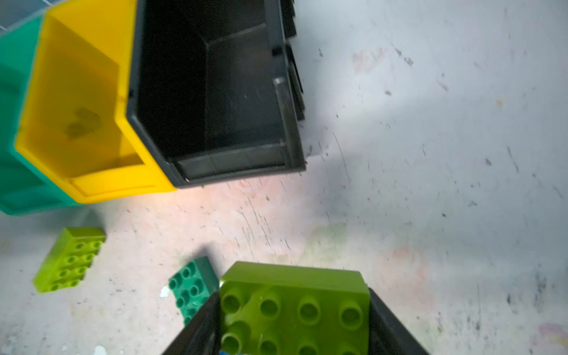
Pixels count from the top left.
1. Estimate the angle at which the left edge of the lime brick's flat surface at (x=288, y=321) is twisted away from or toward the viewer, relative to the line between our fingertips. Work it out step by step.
Normal (right, down, forward): x=-0.10, y=-0.03, z=-0.99
Line between the fingertips: x=1.00, y=0.00, z=-0.01
Result: Away by 5°.
